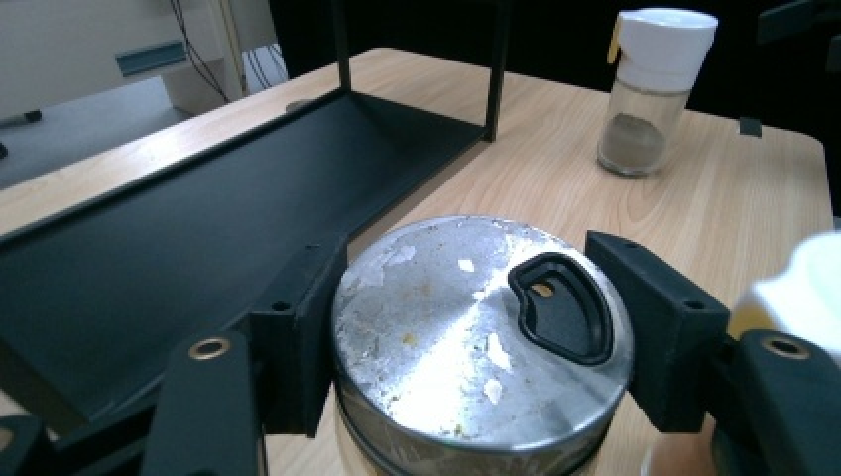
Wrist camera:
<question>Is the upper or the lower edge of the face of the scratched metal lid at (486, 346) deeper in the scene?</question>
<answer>Upper.</answer>
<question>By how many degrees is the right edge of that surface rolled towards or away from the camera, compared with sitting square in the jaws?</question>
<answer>Towards by 1 deg.</answer>
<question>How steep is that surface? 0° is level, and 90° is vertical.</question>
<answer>5 deg.</answer>
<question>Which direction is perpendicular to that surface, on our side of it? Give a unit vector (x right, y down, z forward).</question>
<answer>x=-0.02, y=-0.75, z=-0.66</answer>
